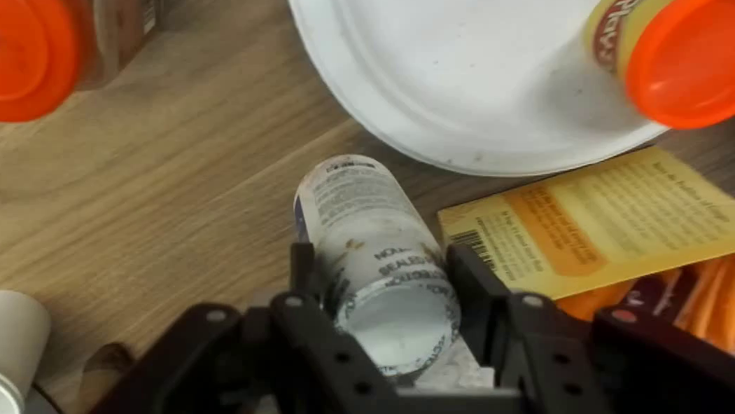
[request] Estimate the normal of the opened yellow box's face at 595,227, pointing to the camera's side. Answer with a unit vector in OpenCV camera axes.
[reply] (-0.28, -0.77, -0.57)
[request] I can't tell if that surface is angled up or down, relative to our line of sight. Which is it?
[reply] up
